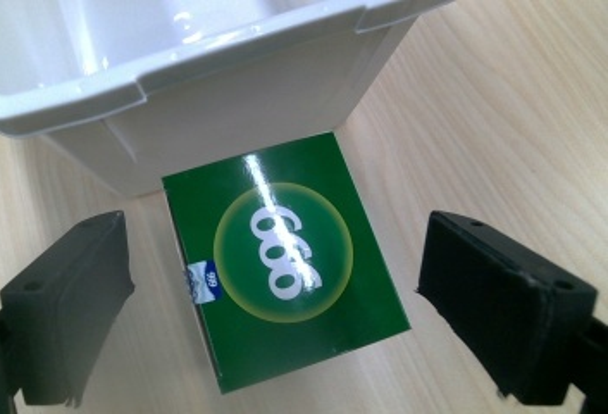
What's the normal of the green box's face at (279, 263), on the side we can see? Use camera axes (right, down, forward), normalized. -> (0.18, -0.25, -0.95)
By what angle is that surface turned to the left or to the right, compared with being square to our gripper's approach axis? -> Right by 1 degree.
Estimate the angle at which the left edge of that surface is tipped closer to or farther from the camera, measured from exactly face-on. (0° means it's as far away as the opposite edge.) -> Closer by 7 degrees.
